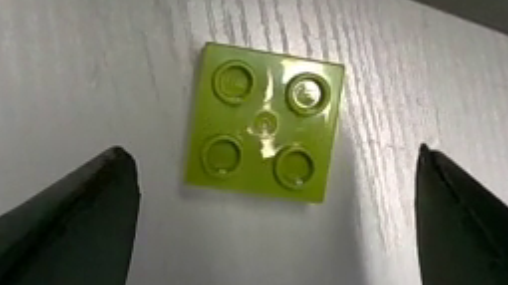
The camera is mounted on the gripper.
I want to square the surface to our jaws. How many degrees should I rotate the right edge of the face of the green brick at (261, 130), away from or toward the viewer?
Turn it toward the viewer by 5°.

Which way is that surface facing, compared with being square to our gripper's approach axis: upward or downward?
Upward.

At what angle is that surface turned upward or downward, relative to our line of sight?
Downward by 10°.

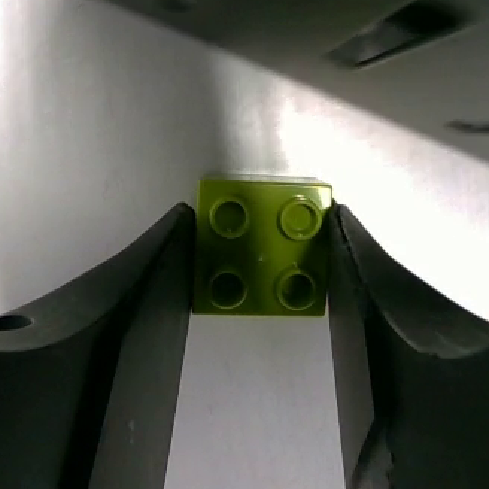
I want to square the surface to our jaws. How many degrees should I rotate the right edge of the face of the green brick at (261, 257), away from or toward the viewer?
Turn it toward the viewer by 5°.

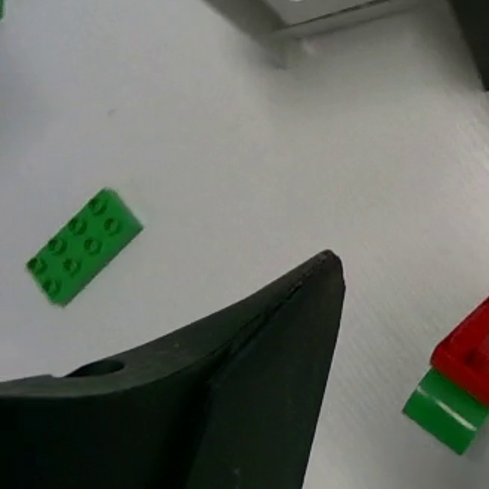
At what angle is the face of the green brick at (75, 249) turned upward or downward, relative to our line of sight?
Upward by 7°.

